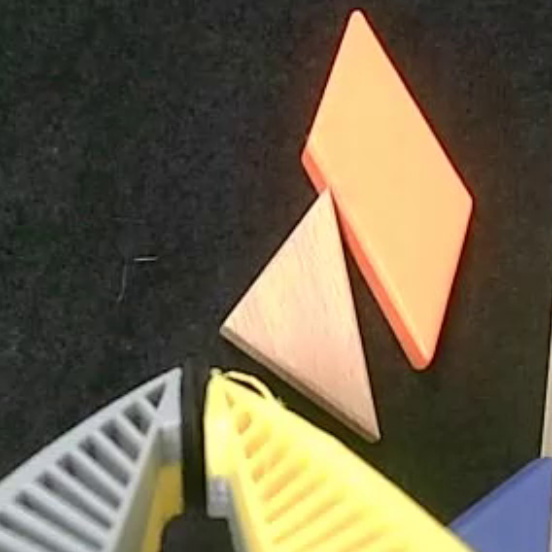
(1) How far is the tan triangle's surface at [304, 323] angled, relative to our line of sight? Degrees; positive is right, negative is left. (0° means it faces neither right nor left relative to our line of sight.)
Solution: 12
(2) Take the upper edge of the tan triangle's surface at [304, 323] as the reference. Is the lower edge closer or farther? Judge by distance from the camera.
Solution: closer
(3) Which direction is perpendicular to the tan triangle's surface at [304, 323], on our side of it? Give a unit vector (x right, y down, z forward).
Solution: (0.18, -0.26, -0.95)
